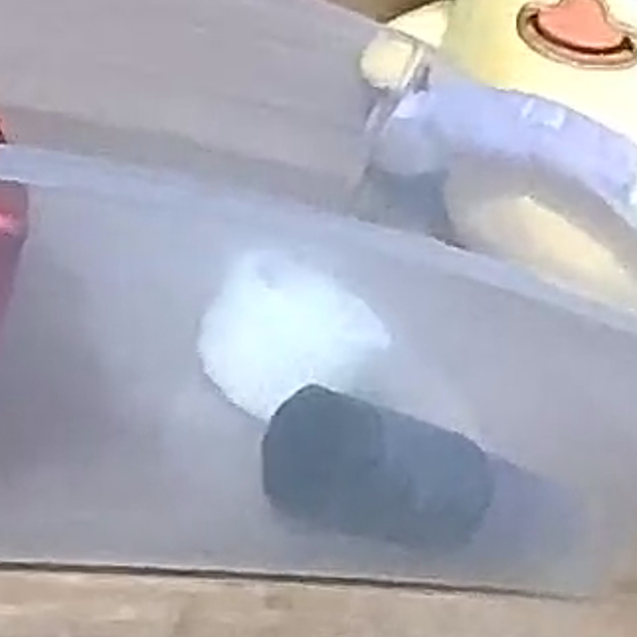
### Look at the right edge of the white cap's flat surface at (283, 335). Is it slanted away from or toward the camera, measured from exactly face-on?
away

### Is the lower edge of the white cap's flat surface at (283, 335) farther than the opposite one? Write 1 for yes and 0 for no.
1

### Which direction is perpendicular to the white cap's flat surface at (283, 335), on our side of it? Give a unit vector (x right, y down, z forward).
(0.42, 0.65, -0.63)

